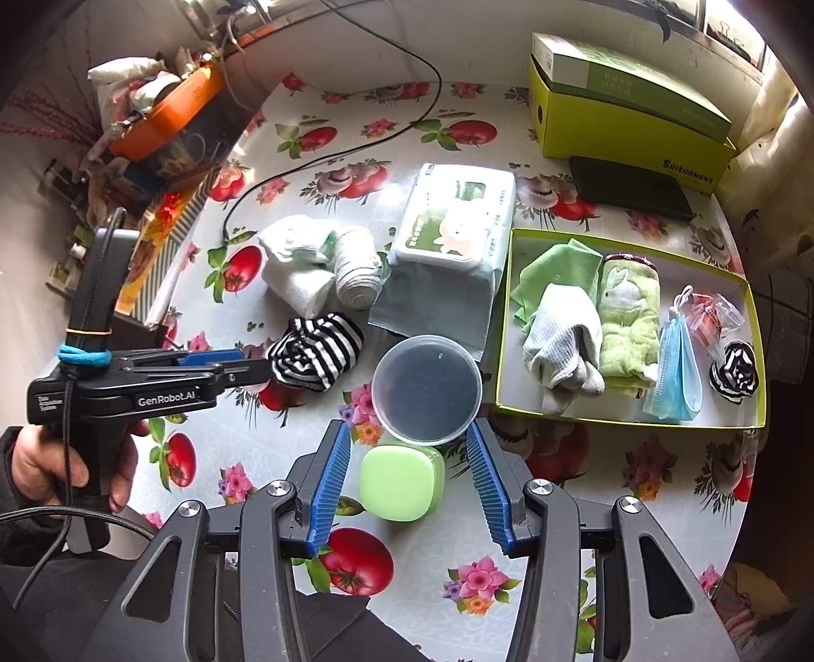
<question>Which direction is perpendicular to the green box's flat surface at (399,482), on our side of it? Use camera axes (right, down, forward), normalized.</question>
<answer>(-0.21, -0.37, -0.91)</answer>
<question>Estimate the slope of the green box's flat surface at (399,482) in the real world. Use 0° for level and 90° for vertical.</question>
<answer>1°</answer>
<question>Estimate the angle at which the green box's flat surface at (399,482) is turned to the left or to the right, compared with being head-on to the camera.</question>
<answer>to the left by 14°</answer>
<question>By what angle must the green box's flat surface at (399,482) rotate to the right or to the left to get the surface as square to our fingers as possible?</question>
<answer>turn it to the right by 15°</answer>
